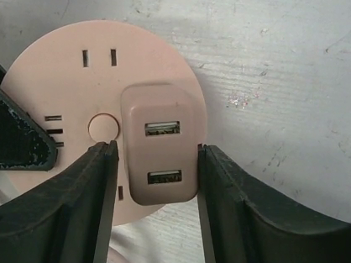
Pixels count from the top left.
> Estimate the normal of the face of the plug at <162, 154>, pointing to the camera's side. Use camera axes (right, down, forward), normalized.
[0.11, 0.23, -0.97]
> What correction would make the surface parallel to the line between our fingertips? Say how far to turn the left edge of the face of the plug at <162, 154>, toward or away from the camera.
turn it 4° away from the camera
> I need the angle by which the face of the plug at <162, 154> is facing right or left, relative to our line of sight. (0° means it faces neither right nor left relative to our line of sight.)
5° right
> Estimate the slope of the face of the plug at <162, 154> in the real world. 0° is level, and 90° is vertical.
24°
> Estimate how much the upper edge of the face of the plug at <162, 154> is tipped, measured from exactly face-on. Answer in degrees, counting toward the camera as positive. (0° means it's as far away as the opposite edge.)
17
